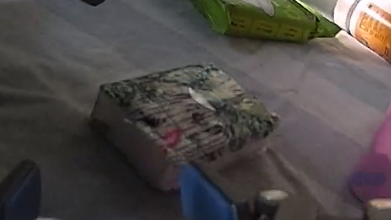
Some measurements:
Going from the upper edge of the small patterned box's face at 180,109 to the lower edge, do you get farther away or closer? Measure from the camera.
closer

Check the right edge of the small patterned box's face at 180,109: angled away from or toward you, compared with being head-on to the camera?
away from me

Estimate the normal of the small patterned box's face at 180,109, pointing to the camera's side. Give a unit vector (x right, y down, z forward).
[0.34, -0.74, -0.58]

